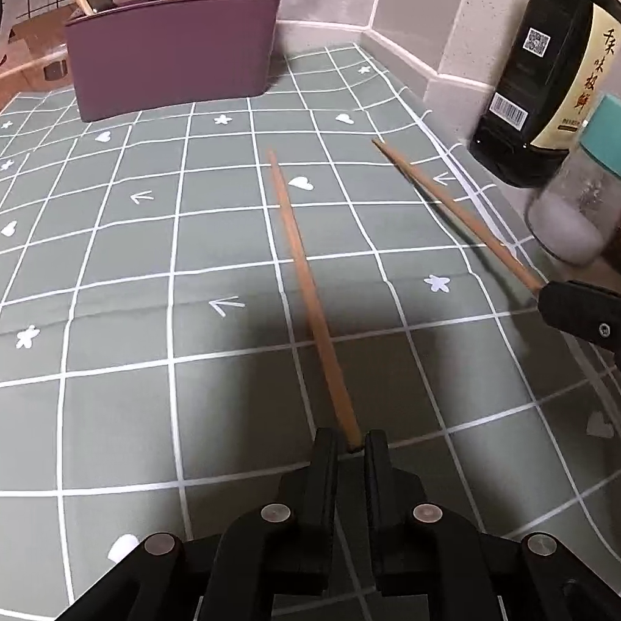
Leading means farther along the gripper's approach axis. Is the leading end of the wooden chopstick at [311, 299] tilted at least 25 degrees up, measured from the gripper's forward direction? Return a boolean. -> true
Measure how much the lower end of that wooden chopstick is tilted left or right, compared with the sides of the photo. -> 16 degrees right
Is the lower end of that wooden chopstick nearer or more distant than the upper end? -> nearer
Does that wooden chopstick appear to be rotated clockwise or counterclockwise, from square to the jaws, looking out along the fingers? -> counterclockwise
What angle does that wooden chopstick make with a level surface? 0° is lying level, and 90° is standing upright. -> 0 degrees
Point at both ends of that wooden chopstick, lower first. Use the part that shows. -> [355, 448] and [270, 150]
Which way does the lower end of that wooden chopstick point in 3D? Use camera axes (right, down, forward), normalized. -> (0.22, 0.78, -0.58)
